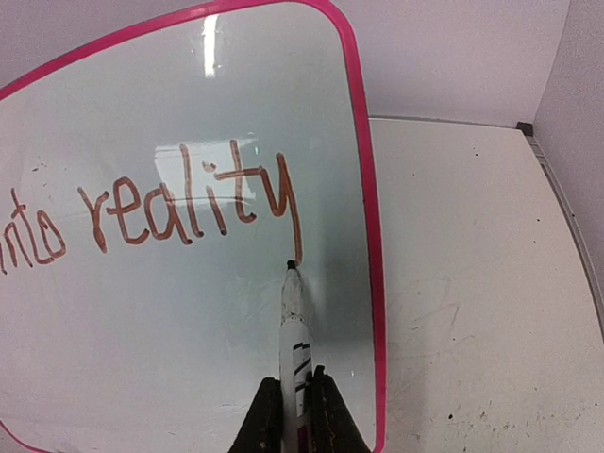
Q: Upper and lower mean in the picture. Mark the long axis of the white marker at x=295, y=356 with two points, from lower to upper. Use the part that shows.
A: x=297, y=452 and x=293, y=260
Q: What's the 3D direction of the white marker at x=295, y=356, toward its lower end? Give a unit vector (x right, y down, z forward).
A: x=0.04, y=0.39, z=-0.92
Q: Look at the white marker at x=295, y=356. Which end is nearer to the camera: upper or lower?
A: The lower end
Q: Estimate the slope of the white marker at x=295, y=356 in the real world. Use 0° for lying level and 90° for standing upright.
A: 28 degrees
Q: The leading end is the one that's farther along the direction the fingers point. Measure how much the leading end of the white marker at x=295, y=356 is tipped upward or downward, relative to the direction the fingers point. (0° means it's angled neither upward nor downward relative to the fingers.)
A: 3 degrees downward
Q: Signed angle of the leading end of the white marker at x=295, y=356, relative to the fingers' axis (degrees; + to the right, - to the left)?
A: -1
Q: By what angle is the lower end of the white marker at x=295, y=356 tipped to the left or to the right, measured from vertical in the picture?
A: 1 degree to the right
